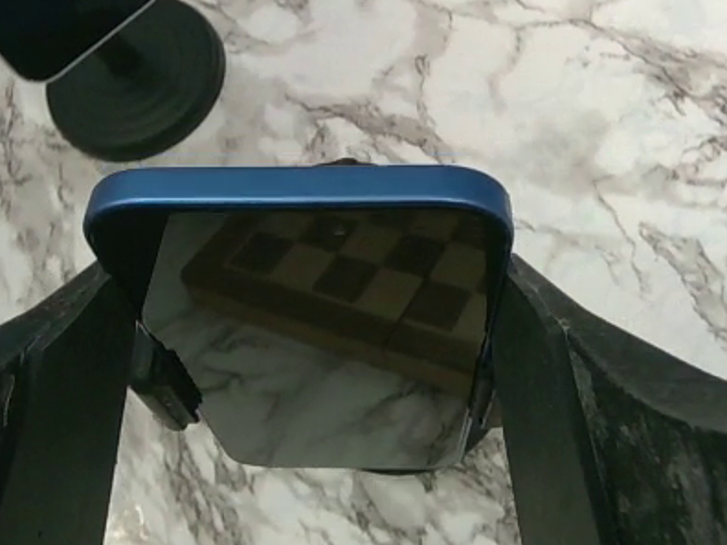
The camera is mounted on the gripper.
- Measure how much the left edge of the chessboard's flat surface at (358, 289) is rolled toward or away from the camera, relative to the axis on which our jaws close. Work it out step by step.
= Normal (right, down, forward): [-0.02, 0.87, -0.49]
Line between the fingertips: [1.00, -0.01, 0.02]
Result: away by 3 degrees
